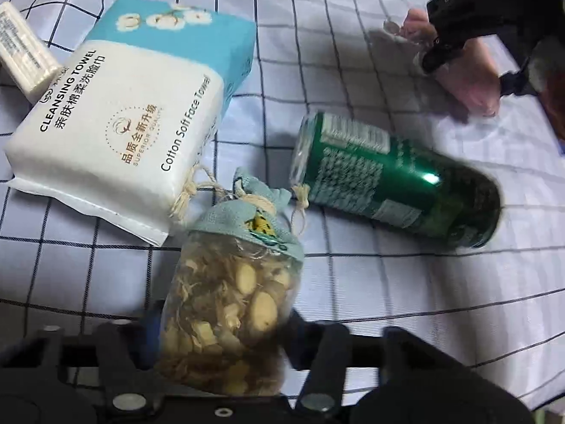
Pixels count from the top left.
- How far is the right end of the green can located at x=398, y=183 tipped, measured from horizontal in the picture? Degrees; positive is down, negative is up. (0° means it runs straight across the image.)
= 22
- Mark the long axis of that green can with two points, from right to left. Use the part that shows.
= x=497, y=227 and x=294, y=147
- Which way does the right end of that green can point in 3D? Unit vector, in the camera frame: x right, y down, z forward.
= (0.95, 0.29, 0.04)
